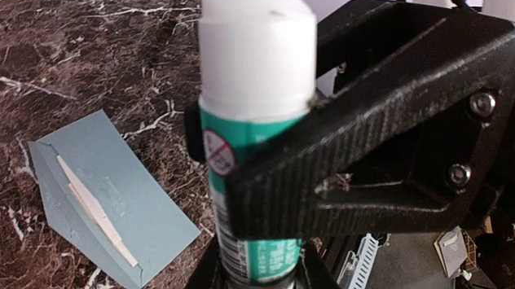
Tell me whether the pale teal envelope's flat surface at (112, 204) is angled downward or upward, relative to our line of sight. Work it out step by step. Normal (right, down, forward): x=0.52, y=-0.48, z=-0.71
Result: up
